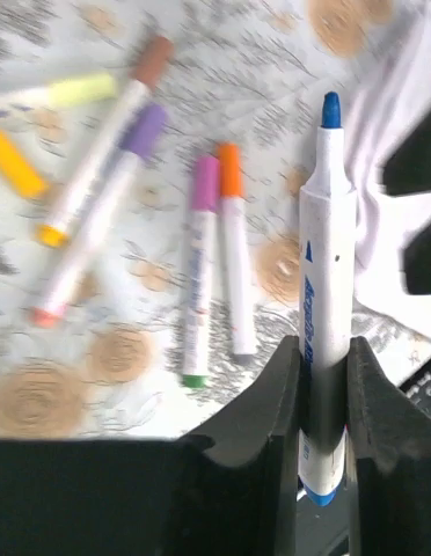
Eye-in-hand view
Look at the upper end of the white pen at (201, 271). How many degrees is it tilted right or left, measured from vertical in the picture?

Right by 3 deg

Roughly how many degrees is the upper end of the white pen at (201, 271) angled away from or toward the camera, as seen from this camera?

Away from the camera by 7 deg

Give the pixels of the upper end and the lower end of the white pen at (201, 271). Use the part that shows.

(208, 155) and (195, 387)

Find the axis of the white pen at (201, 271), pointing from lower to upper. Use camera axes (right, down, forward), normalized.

x=0.05, y=-0.99, z=0.10

